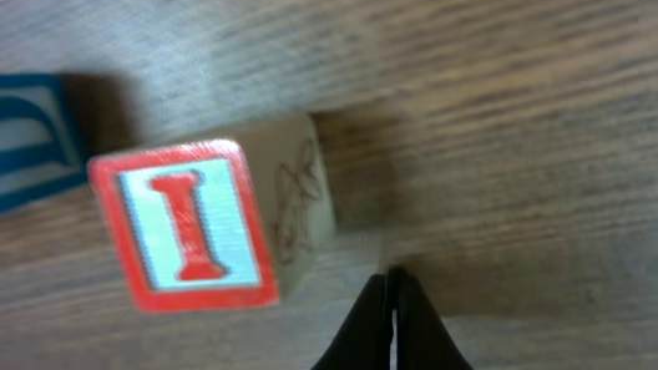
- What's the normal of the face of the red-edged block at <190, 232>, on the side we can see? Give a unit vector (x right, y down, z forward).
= (-0.31, 0.33, -0.89)
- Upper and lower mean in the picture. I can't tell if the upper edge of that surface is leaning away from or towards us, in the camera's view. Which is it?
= Towards
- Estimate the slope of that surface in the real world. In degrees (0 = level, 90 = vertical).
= 3°
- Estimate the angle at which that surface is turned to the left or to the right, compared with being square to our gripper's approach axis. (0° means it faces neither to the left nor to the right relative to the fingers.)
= 9° left
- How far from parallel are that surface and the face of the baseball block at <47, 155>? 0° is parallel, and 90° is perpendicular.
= 88°
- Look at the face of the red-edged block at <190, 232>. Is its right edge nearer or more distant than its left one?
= Nearer
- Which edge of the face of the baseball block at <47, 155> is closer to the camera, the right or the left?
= Left
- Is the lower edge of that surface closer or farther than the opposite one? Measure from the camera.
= Closer
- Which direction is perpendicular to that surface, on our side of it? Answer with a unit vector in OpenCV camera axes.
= (0.93, -0.14, -0.34)
